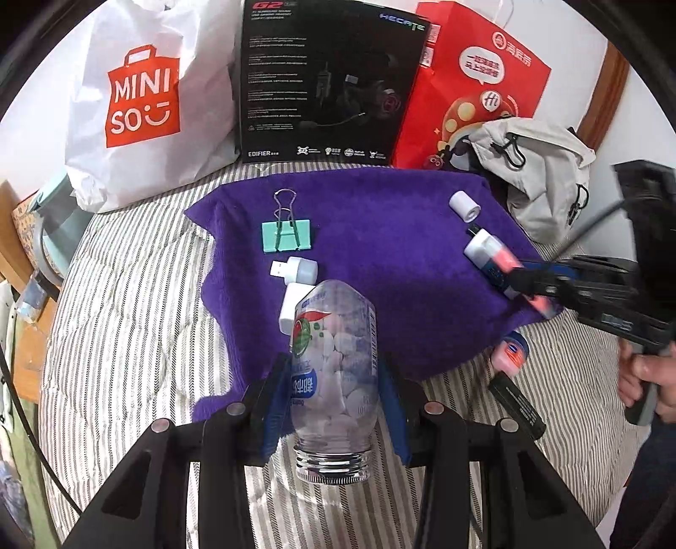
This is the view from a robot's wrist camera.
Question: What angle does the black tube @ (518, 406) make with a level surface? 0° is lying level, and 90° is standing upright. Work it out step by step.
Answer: Ends: upper (492, 376); lower (543, 435)
Axis, lower to upper (right, down, forward): [-0.63, -0.64, 0.44]
Up: [0.12, -0.58, -0.80]
Result: 3 deg

